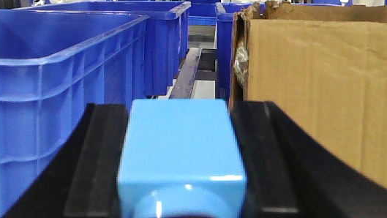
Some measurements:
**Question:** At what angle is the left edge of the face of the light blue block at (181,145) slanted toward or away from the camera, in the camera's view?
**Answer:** toward by 4 degrees

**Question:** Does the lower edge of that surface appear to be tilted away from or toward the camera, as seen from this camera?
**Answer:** toward

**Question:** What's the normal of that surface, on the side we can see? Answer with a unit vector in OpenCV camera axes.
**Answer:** x=0.06, y=-0.86, z=-0.51

